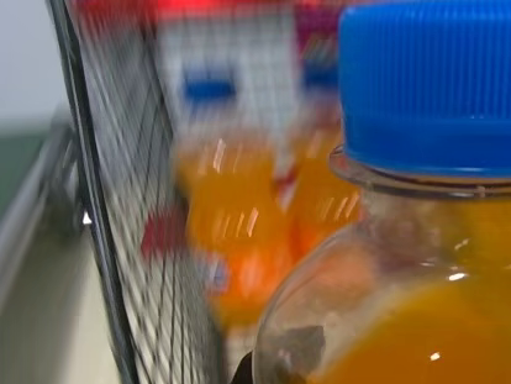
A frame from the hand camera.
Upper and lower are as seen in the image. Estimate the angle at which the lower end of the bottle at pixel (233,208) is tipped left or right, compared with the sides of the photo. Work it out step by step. Ends: lower (246,327); upper (220,78)
Result: 6 degrees right
